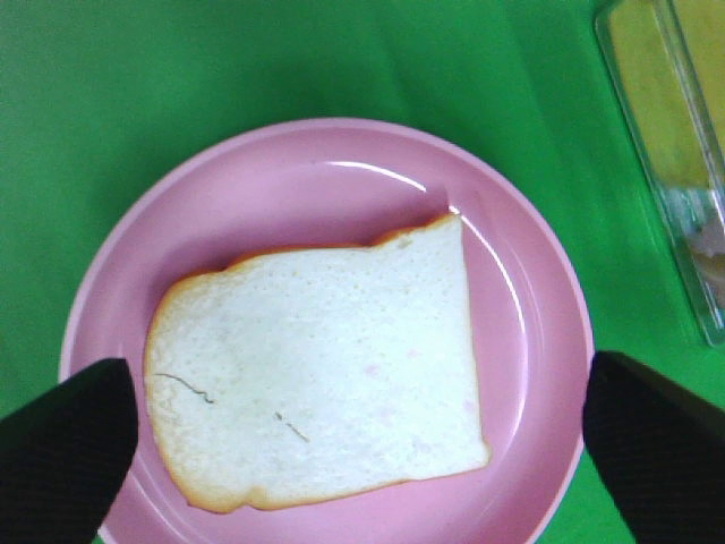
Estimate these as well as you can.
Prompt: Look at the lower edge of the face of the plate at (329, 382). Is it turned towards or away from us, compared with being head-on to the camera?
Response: Away.

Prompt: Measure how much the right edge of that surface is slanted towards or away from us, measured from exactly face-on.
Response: Away by 6 degrees.

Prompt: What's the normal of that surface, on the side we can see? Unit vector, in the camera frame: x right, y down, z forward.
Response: (0.16, 0.11, -0.98)

